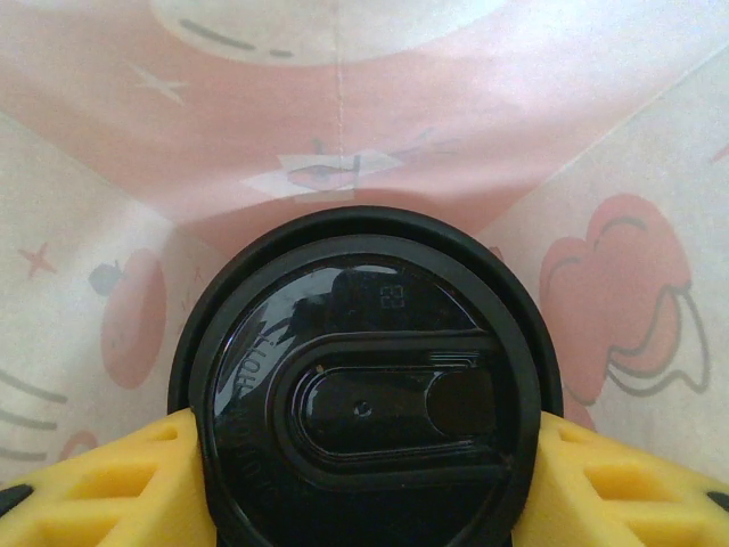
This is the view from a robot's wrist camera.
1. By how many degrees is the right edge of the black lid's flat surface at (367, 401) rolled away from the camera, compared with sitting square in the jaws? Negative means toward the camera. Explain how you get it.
Normal (right, down, forward): [-0.04, -0.15, -0.99]
Line between the fingertips: [1.00, -0.02, -0.01]
Result: -1
